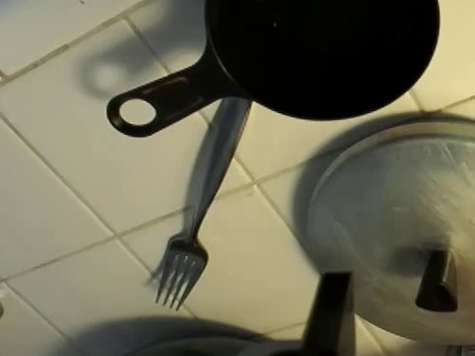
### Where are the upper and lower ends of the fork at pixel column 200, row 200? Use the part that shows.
column 234, row 95 and column 166, row 307

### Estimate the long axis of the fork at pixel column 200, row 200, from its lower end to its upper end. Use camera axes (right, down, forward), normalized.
[0.25, -0.71, -0.66]

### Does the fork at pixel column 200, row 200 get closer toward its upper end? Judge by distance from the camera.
Yes.

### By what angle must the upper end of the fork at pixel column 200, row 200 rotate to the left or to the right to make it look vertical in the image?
Turn it 18 deg left.

